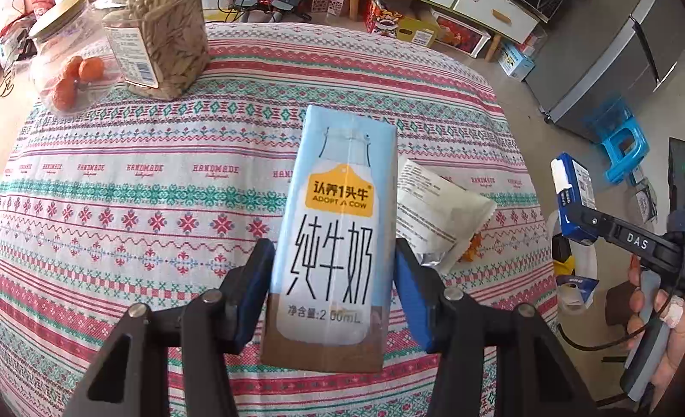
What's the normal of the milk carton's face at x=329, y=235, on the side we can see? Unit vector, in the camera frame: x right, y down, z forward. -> [0.22, -0.34, -0.91]
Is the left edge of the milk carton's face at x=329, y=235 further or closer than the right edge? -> Closer.
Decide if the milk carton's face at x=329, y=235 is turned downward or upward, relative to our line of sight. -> Up.
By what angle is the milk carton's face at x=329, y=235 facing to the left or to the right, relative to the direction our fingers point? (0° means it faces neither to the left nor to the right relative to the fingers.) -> 13 degrees right.
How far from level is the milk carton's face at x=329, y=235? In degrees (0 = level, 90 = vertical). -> 2 degrees.
